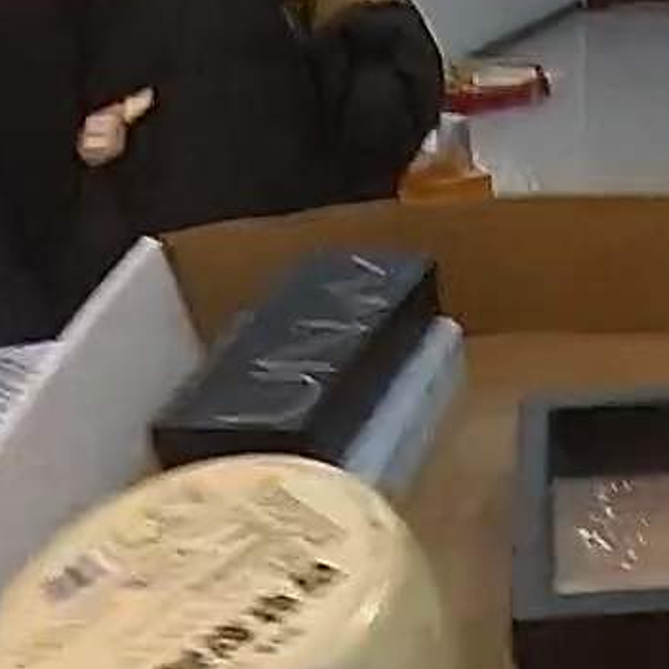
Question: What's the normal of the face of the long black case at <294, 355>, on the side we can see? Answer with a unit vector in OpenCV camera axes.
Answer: x=-0.17, y=-0.85, z=-0.50

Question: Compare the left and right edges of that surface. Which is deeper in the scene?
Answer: left

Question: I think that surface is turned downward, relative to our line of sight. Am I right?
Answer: no

